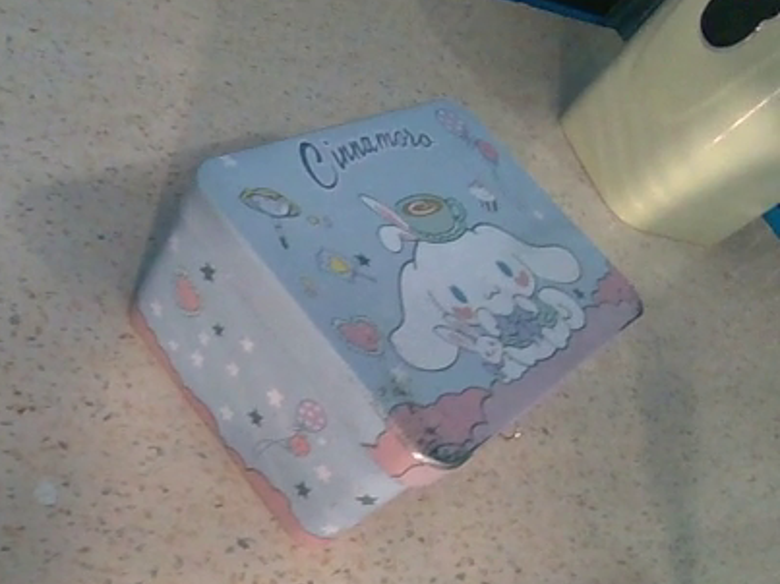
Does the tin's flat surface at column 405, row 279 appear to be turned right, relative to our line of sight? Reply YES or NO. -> YES
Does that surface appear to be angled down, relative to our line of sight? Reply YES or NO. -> NO
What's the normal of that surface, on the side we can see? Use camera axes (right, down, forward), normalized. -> x=0.56, y=-0.59, z=-0.58
